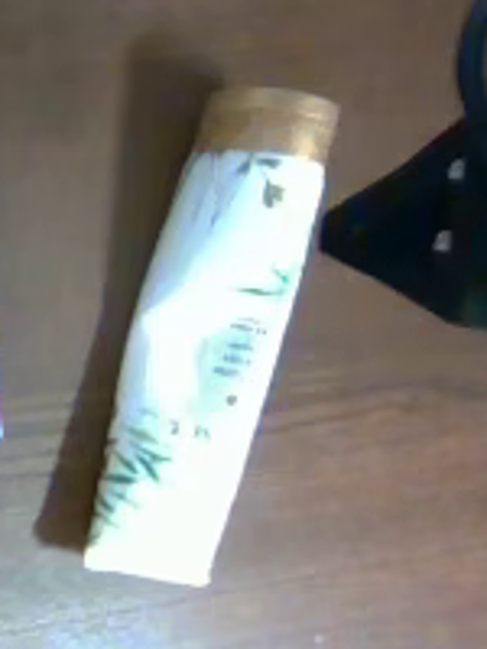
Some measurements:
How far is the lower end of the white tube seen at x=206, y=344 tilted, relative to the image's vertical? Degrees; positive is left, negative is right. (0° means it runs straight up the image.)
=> 14
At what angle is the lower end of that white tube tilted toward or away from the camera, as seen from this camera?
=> 3 deg toward.
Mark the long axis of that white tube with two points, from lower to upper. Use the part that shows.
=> x=144, y=584 and x=269, y=89
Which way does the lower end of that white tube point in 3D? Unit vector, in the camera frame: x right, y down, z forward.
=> [-0.20, 0.98, -0.06]
